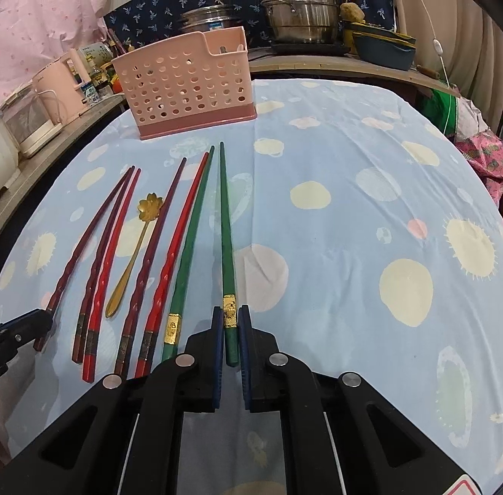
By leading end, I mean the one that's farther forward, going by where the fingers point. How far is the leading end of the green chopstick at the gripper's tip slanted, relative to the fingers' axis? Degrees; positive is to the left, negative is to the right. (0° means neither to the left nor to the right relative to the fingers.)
3

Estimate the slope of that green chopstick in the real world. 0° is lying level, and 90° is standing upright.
4°

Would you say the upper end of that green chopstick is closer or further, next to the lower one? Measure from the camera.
Further

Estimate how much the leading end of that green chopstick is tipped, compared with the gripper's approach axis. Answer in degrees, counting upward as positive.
35

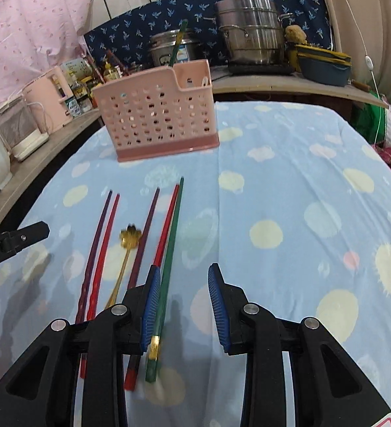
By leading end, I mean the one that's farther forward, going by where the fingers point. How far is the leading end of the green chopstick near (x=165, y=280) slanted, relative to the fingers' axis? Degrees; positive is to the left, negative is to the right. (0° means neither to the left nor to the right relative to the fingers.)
-7

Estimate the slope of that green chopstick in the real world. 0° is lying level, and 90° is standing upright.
1°

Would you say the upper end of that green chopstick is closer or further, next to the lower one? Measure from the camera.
Further

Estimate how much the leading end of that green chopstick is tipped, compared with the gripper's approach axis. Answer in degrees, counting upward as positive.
34

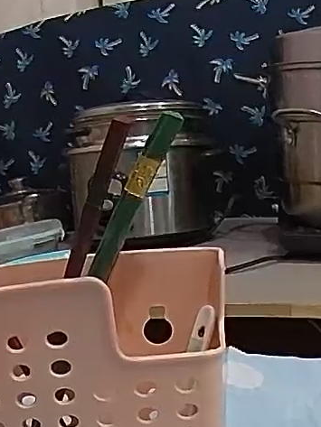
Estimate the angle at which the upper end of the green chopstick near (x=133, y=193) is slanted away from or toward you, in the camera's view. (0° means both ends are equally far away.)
Toward me by 7°

